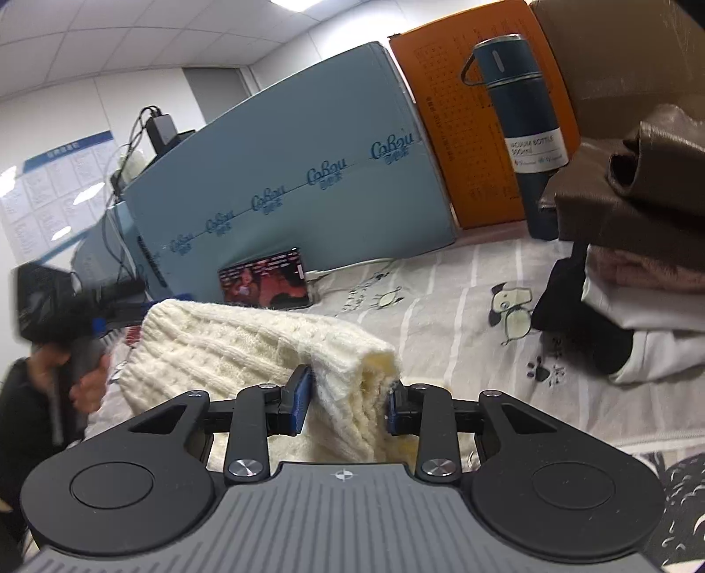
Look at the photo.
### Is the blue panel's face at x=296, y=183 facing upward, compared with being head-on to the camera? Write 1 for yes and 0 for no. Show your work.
Normal (right, down, forward): x=-0.16, y=0.43, z=-0.89
Result: 0

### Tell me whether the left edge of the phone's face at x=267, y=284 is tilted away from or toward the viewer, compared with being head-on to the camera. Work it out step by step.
Normal (right, down, forward): x=-0.45, y=0.15, z=-0.88
Result: Away from the viewer

